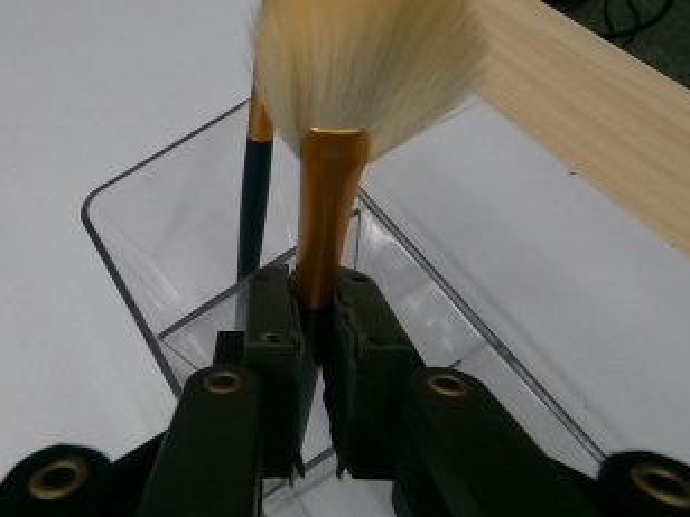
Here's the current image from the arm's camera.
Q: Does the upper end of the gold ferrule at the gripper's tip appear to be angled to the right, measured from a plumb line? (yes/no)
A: Yes.
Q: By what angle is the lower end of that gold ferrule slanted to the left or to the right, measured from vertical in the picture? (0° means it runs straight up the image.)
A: 7 deg left.
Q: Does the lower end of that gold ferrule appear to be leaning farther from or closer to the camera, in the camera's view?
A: Farther.
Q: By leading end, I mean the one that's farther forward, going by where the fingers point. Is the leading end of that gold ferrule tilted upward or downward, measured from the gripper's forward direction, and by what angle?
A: 71 deg down.
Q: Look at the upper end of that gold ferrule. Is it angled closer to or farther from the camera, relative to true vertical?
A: Farther.
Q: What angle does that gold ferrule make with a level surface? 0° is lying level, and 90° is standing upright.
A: 60 deg.
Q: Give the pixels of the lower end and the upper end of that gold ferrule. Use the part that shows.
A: (313, 308) and (334, 128)
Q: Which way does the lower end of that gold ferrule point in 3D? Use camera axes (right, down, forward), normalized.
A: [-0.13, 0.82, 0.56]
